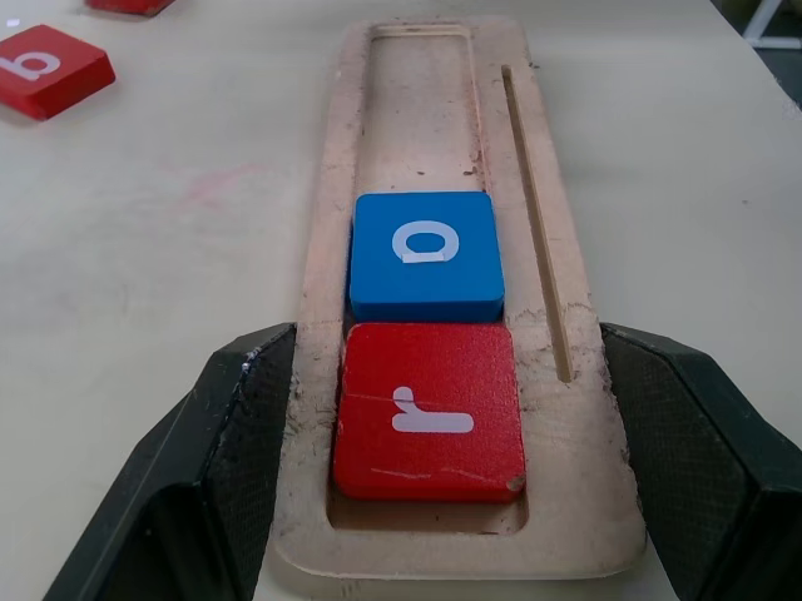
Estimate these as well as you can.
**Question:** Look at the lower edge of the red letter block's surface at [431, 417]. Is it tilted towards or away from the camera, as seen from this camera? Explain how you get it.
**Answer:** Normal (right, down, forward): (0.05, -0.59, -0.81)
Result: Towards

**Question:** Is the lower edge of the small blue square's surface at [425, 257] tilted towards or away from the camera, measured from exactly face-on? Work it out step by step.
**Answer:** Normal (right, down, forward): (0.02, -0.59, -0.81)
Result: Towards

